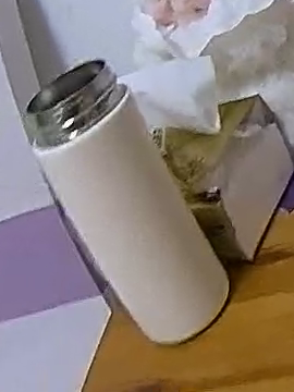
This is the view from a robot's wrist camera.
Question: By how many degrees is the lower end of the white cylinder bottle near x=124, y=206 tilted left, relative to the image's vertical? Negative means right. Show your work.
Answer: Ends: lower x=202, y=329; upper x=55, y=78
Result: -30

